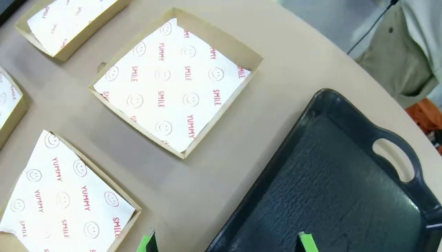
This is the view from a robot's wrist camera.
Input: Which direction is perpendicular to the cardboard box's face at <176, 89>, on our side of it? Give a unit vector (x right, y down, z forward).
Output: x=0.13, y=-0.33, z=-0.93
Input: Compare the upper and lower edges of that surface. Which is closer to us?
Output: the lower edge
